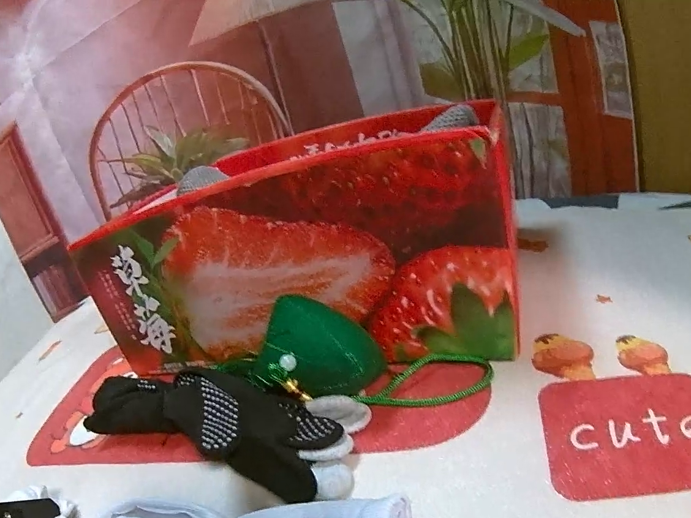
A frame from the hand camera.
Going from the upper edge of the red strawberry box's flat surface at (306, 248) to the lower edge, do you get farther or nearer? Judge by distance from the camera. farther
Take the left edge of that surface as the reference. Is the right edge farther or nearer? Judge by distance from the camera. nearer
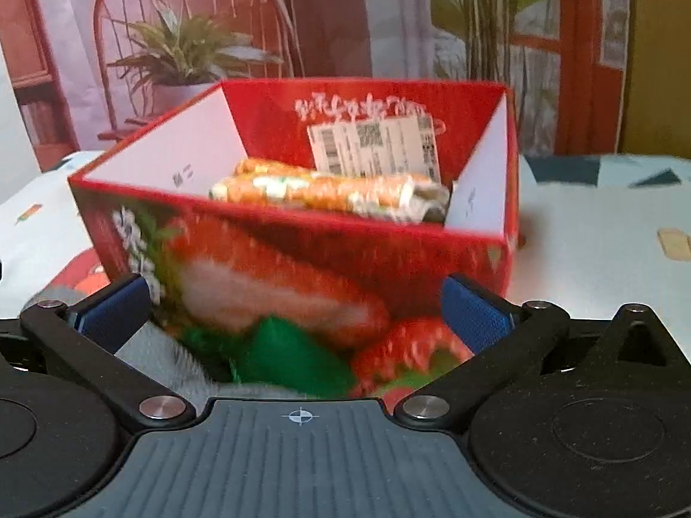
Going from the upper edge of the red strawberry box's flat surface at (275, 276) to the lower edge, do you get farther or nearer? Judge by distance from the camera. farther
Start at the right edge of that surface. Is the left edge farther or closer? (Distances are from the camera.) farther
